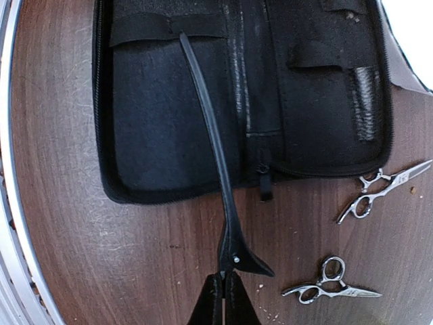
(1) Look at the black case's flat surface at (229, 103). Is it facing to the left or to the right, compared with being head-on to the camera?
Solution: Right.
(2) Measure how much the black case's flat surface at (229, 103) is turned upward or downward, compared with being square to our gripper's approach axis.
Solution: 16 degrees up.
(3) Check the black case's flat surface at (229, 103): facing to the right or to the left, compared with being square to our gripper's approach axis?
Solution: Right.
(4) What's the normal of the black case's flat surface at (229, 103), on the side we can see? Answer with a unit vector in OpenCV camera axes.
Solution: [0.20, 0.14, -0.97]
